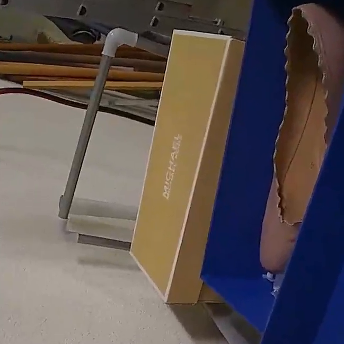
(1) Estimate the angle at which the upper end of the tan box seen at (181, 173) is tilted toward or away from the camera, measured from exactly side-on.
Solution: 8° toward the camera
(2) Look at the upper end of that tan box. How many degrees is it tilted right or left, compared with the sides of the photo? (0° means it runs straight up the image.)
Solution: 11° right
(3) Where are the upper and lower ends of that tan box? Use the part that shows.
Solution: (208, 33) and (157, 301)
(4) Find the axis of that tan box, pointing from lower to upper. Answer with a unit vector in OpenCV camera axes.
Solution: x=0.18, y=-0.97, z=-0.13
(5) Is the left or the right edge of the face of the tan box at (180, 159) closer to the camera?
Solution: the right edge
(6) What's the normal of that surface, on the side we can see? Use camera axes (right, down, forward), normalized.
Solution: x=-0.91, y=-0.13, z=-0.40
